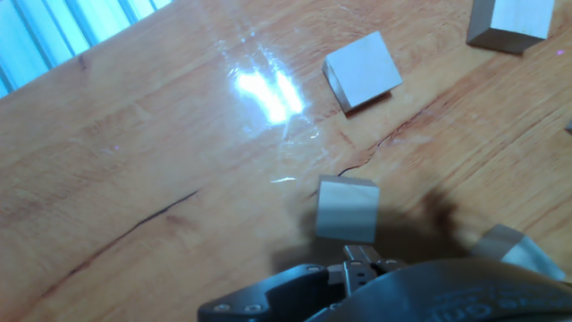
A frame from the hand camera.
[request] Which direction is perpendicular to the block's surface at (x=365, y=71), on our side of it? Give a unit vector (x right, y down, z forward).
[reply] (-0.02, 0.03, -1.00)
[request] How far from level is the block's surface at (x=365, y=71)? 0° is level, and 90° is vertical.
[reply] 1°
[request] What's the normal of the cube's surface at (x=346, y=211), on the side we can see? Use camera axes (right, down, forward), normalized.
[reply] (-0.04, 0.05, -1.00)
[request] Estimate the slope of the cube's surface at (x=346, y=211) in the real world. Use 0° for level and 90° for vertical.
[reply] 2°
